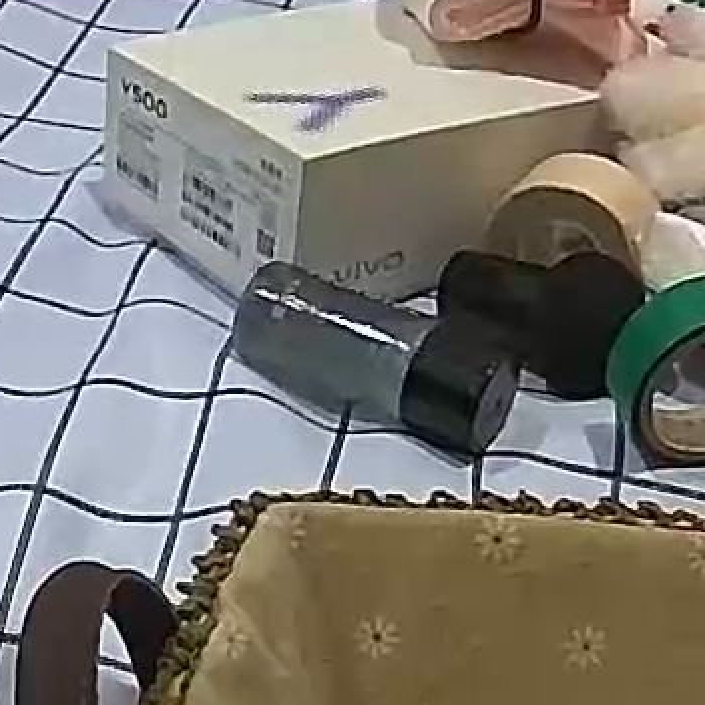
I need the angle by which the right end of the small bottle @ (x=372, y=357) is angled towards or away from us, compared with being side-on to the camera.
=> 29 degrees towards
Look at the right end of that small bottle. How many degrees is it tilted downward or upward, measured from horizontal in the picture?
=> 22 degrees down
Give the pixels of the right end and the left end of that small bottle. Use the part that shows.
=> (x=506, y=413) and (x=236, y=304)
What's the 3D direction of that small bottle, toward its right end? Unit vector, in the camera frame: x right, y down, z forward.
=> x=0.81, y=0.32, z=-0.49
